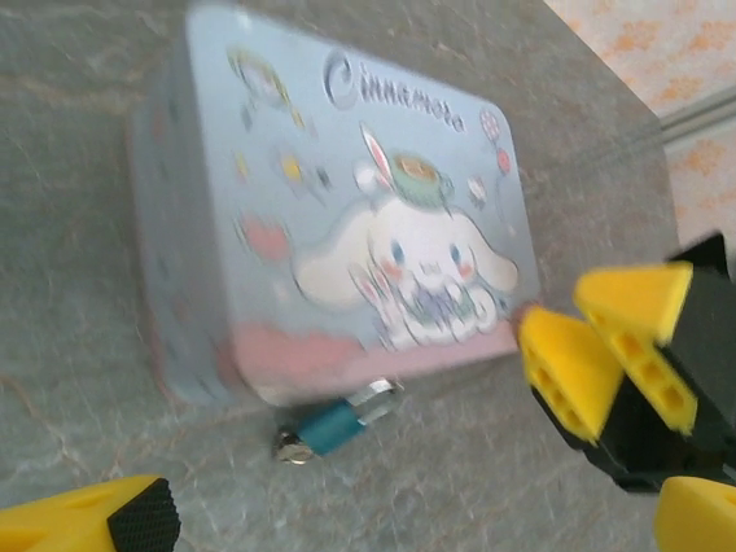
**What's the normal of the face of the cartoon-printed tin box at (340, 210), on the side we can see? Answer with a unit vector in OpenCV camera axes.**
(0.62, -0.23, -0.75)

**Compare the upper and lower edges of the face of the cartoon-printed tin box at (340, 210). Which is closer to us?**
the lower edge

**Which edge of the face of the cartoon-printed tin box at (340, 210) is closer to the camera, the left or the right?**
the left edge

